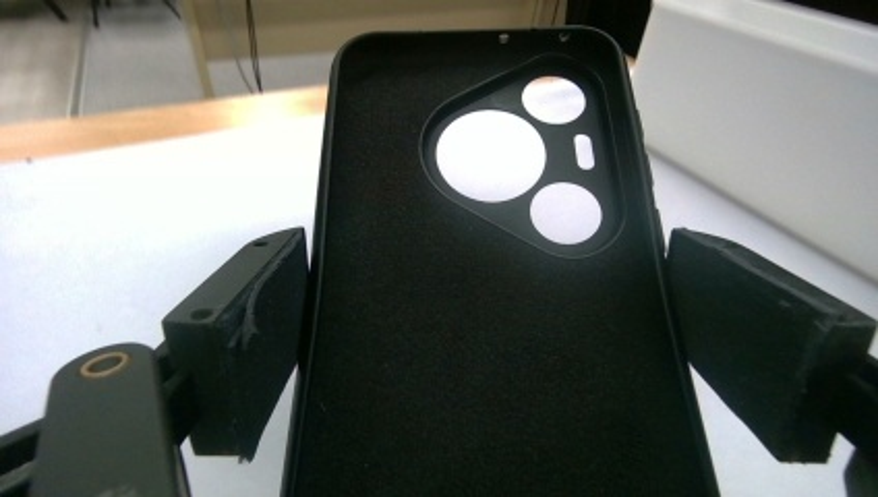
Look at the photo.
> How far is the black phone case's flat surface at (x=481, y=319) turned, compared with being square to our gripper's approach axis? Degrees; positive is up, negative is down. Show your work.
Normal (right, down, forward): x=-0.01, y=-0.42, z=-0.91
Fingers: x=0.00, y=-0.30, z=0.95
Result: 43
